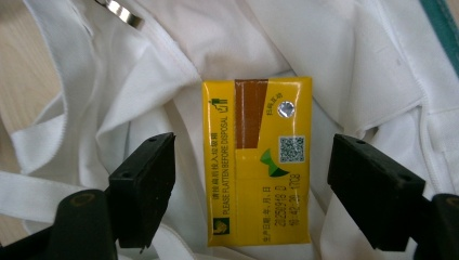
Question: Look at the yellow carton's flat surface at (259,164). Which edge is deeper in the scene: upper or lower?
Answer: The lower edge

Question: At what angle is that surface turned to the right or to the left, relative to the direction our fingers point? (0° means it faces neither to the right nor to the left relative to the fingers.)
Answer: 0 degrees

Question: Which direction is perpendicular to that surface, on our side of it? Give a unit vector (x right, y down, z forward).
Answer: (0.01, 0.08, -1.00)

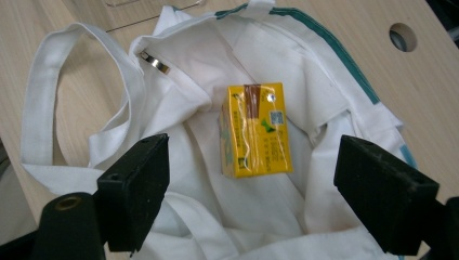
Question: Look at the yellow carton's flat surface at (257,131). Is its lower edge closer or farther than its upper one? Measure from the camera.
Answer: Closer

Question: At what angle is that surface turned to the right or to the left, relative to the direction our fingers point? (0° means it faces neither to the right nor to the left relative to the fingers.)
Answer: 6 degrees to the right

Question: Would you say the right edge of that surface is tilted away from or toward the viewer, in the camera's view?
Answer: Away from the viewer

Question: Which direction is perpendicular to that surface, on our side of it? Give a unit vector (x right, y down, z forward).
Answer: (0.10, -0.17, -0.98)

